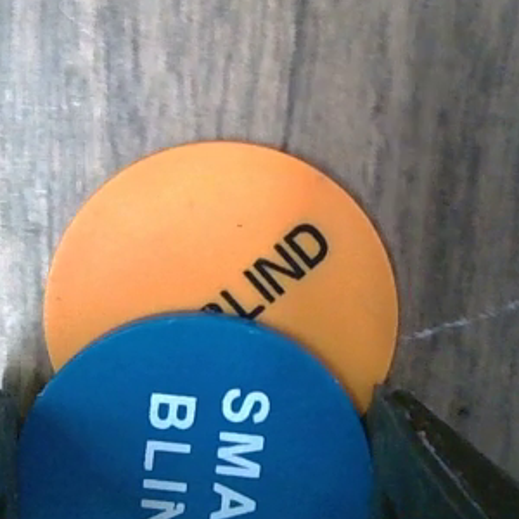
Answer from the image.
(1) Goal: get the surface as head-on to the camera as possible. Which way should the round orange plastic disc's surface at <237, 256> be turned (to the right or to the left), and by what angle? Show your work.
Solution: Normal (right, down, forward): (0.09, 0.18, -0.98)
Result: turn it 4 degrees left
